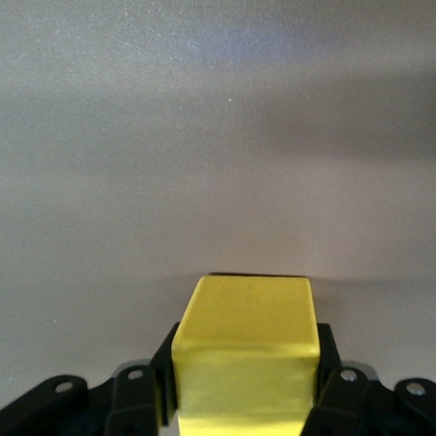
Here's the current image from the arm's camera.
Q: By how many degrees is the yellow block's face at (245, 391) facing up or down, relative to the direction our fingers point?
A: 12° down.
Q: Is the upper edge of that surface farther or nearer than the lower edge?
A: Nearer.
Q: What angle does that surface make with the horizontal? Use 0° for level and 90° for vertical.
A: 4°.
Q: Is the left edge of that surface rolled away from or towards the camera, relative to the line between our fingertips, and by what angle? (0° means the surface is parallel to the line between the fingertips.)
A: 1° away from the camera.
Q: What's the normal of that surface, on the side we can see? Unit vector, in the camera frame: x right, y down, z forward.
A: [-0.16, 0.34, -0.93]
